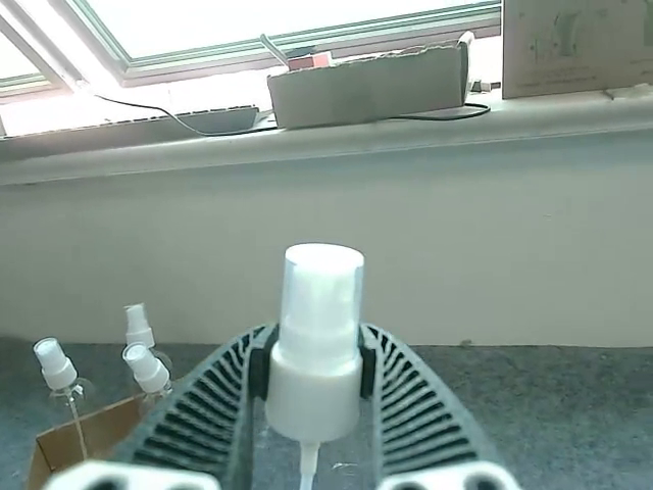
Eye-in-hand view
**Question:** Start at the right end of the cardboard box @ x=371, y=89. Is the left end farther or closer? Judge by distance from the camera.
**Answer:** farther

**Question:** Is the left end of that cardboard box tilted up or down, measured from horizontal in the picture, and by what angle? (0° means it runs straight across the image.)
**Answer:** down by 11 degrees

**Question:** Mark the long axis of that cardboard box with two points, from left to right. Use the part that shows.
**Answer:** x=273, y=109 and x=475, y=69

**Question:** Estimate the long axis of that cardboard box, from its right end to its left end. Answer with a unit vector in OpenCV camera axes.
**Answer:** (-0.94, 0.09, 0.32)

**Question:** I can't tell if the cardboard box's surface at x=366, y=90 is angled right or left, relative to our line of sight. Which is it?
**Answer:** left

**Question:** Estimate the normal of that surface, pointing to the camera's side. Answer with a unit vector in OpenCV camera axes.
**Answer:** (-0.26, 0.43, -0.86)

